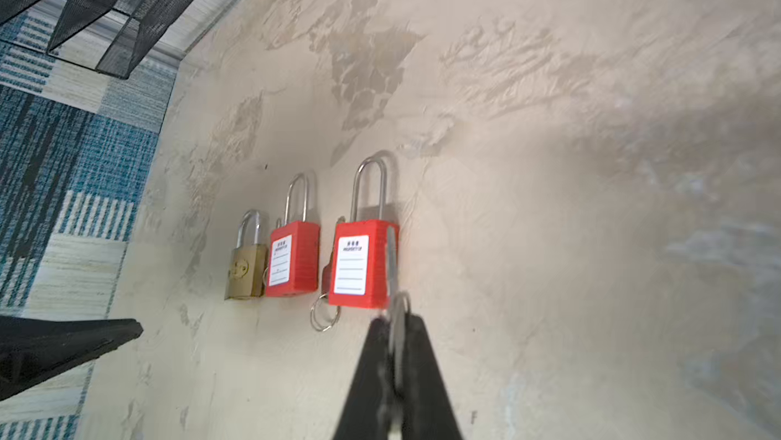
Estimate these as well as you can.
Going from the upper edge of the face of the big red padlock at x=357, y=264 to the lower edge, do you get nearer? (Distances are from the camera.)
Yep
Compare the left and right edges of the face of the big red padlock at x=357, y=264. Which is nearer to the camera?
The right edge
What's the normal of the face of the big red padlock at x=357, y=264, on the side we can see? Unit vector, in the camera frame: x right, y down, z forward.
x=-0.68, y=-0.16, z=-0.71
